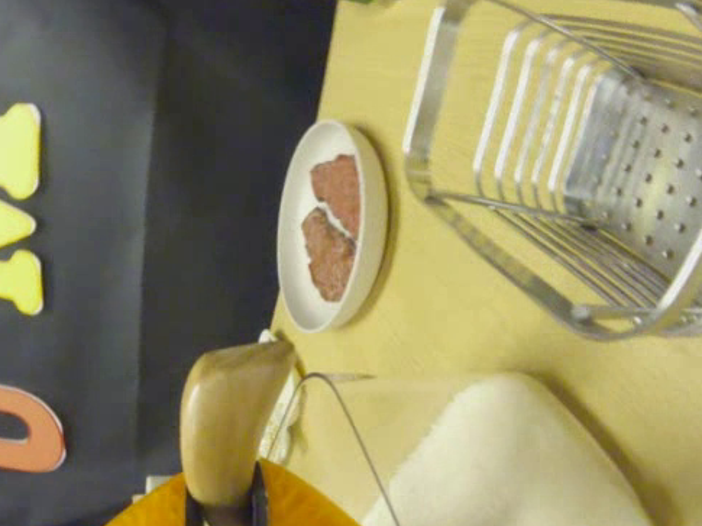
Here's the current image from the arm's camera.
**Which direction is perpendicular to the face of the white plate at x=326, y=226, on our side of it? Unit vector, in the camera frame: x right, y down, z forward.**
x=-0.87, y=-0.02, z=-0.49

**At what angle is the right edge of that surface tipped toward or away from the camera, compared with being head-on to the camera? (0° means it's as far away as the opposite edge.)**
Toward by 64 degrees

